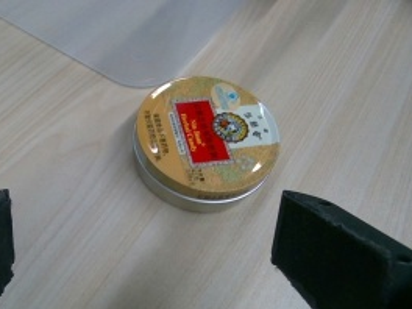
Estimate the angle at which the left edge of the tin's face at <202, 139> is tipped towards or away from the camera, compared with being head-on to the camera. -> towards the camera by 17°
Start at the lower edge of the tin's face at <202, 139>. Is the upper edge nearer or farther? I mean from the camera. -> farther
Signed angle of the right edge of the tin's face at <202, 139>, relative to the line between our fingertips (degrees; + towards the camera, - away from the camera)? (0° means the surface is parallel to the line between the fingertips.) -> -2
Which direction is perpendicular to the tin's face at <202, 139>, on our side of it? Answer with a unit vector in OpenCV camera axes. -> (0.26, -0.54, -0.80)
